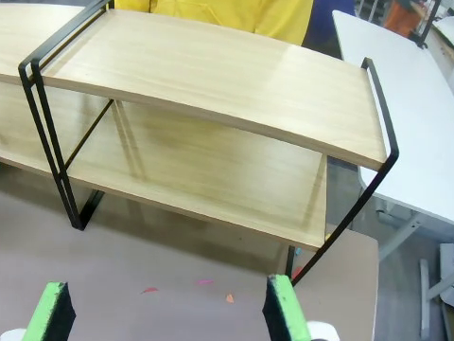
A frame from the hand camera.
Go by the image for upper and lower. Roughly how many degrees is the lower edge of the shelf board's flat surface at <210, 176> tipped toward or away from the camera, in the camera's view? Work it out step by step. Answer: Normal (right, down, forward): x=0.17, y=-0.65, z=-0.74
Result: Toward the camera by 40°
